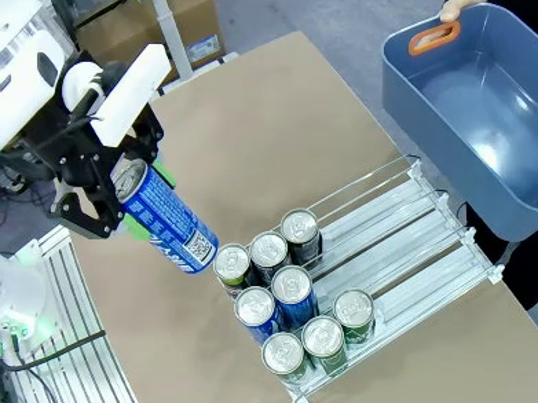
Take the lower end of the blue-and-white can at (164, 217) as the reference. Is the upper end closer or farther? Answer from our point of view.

Closer

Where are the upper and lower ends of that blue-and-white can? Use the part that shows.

(123, 168) and (208, 264)

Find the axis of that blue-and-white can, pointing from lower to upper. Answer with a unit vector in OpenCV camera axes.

(-0.42, -0.64, -0.64)

